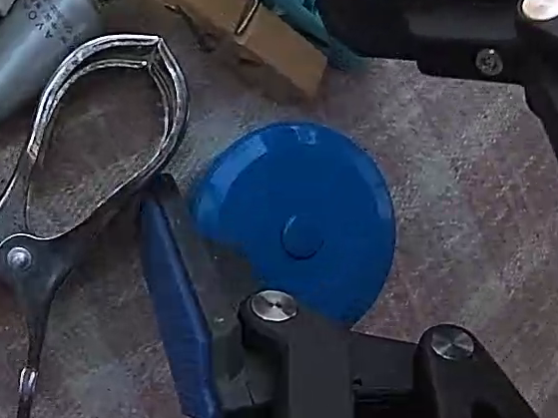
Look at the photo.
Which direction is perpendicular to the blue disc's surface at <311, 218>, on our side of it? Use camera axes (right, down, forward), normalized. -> x=0.34, y=-0.07, z=-0.94
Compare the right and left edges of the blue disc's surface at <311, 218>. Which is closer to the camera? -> the left edge
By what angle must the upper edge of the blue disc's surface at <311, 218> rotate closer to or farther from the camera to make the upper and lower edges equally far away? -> turn it 3 deg closer to the camera
